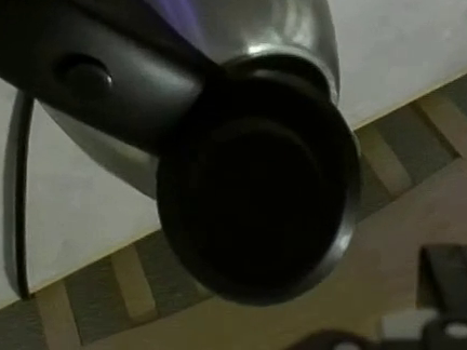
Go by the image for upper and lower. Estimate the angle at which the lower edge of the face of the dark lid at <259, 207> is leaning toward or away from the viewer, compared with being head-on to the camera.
Away by 6 degrees
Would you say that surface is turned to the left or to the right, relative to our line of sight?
Left
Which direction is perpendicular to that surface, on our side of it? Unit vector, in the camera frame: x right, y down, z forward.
[-0.40, 0.06, -0.91]
